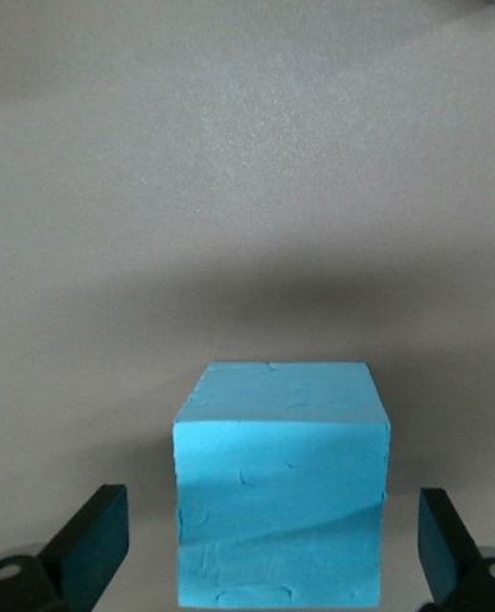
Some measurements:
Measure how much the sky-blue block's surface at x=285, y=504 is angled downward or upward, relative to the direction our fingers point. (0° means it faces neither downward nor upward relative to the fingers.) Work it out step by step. Normal (right, down, forward): [-0.11, 0.16, -0.98]
Fingers: [0.12, -0.08, 0.99]
Result: Down by 5 degrees
